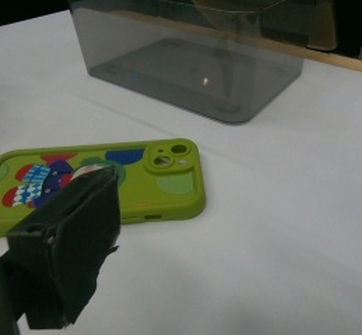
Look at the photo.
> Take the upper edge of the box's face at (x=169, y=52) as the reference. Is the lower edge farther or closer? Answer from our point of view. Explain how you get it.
Normal (right, down, forward): (-0.62, 0.53, -0.58)
Result: Farther.
